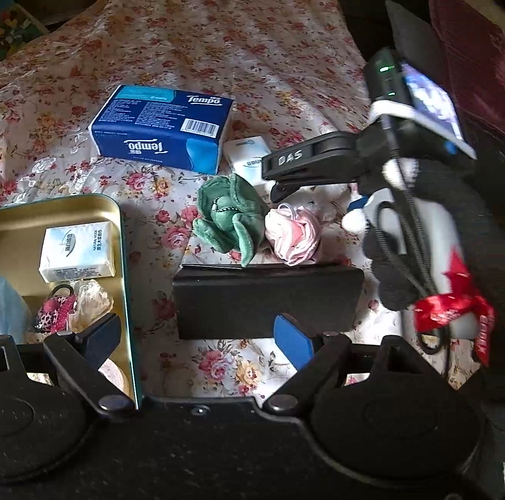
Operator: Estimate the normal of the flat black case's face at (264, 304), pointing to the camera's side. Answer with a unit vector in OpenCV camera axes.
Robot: x=0.14, y=0.38, z=-0.91
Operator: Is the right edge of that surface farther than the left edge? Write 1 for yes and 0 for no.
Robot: 1
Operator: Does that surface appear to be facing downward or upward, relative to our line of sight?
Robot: Down.
